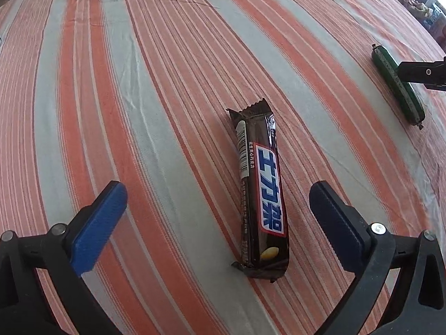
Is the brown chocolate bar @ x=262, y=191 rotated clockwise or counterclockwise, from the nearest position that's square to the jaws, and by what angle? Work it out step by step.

Ends: upper x=251, y=99; lower x=267, y=281
Axis, lower to upper (right, down, forward): x=-0.05, y=-0.96, z=0.28
Fingers: x=-0.04, y=-0.47, z=0.88
Result: CCW by 3 deg.

